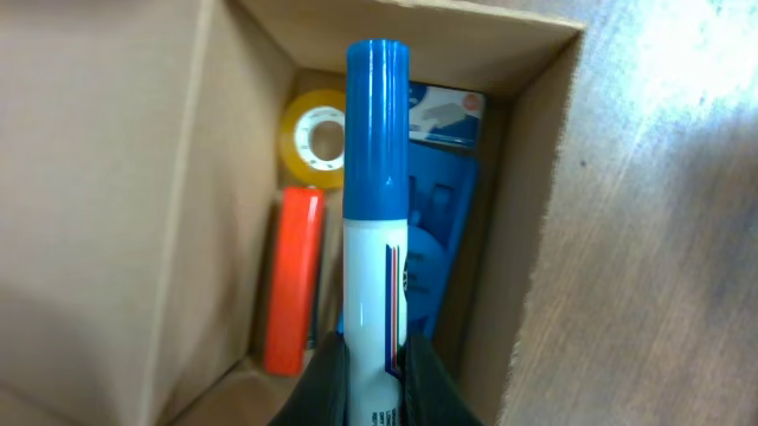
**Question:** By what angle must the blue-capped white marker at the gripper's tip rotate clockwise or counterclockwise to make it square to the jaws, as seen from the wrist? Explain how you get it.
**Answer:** Ends: upper [374, 39]; lower [374, 425]
Axis, lower to upper (right, down, forward): [0.00, -1.00, 0.00]
Fingers: [0.01, -0.44, 0.90]
Result: turn it CW by 1°

